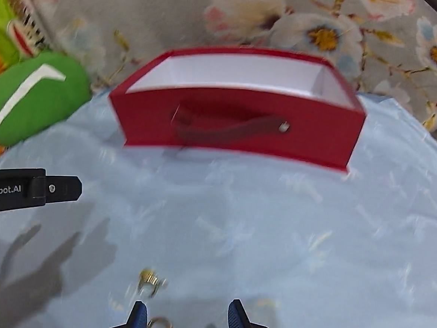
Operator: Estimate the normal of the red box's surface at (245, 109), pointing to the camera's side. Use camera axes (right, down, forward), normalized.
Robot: (-0.20, 0.64, -0.74)
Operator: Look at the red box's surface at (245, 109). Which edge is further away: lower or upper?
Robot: Lower.
